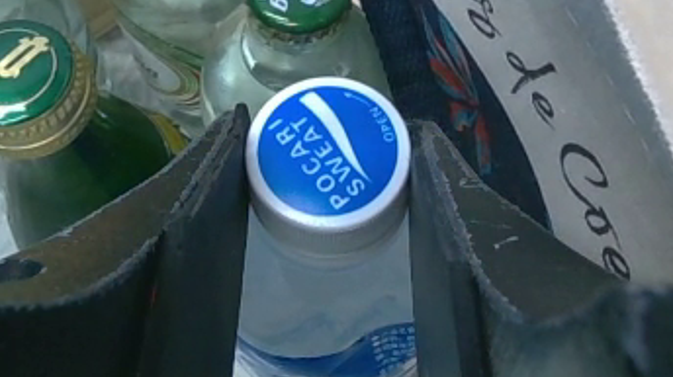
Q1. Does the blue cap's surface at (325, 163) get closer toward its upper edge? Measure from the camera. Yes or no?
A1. no

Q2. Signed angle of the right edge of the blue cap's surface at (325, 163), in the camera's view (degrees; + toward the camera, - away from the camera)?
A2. 2

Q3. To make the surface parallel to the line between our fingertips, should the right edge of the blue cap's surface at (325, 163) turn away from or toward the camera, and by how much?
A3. turn it toward the camera by 1 deg

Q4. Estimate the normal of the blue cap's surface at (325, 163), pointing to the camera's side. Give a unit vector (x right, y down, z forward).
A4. (-0.02, -0.36, -0.93)

